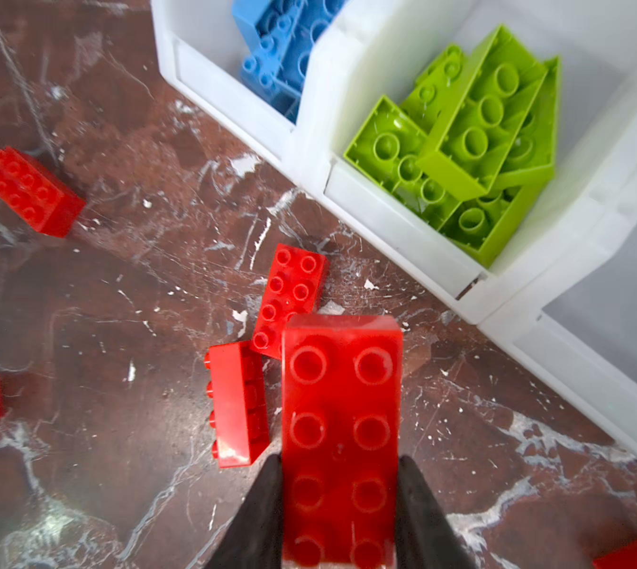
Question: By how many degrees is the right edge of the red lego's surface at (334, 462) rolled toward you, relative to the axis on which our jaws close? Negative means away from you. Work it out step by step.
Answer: Normal (right, down, forward): x=-0.08, y=0.04, z=-1.00
Line between the fingertips: x=1.00, y=0.00, z=-0.04
Result: 2

